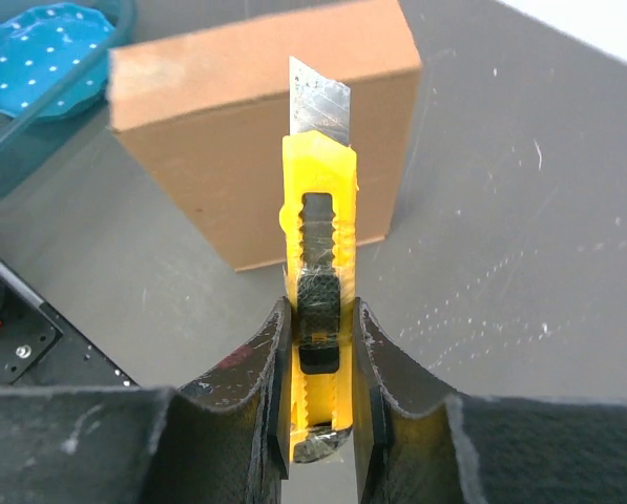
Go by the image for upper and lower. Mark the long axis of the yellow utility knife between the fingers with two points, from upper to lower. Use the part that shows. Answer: [319, 58] and [320, 461]
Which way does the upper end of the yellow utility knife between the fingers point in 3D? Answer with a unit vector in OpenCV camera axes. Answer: x=-0.01, y=-0.96, z=-0.28
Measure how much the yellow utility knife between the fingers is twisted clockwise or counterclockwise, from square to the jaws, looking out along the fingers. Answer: 0°
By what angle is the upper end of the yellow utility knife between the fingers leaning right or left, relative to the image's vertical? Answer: 0°
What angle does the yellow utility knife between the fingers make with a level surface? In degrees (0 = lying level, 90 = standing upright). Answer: 36°
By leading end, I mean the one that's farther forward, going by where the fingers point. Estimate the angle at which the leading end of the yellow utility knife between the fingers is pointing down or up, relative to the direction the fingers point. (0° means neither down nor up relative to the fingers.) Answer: 57° up
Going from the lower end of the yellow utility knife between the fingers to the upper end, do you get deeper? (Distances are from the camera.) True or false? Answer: false
